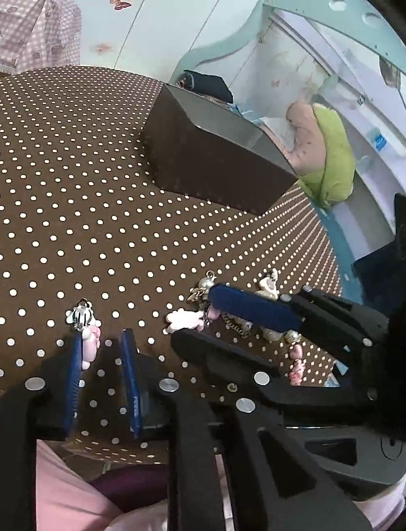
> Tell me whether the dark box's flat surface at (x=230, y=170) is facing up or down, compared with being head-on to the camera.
down
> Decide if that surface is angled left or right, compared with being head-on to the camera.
right
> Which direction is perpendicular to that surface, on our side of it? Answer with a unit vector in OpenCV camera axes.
[0.23, 0.88, -0.41]
